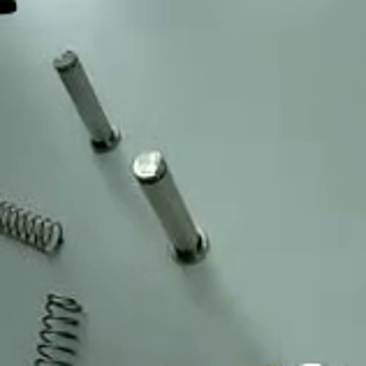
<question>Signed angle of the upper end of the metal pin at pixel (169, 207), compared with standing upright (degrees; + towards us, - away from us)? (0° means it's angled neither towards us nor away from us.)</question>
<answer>0</answer>
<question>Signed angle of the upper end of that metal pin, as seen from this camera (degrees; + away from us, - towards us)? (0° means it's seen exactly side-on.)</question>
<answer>-54</answer>
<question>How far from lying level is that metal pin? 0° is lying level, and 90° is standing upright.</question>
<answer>89 degrees</answer>
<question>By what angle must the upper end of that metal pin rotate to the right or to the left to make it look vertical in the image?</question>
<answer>Turn it 27 degrees right</answer>
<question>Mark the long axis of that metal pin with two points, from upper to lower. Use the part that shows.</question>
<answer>(142, 153) and (197, 260)</answer>
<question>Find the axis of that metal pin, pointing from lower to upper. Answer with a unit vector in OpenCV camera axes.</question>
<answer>(-0.25, -0.57, -0.78)</answer>
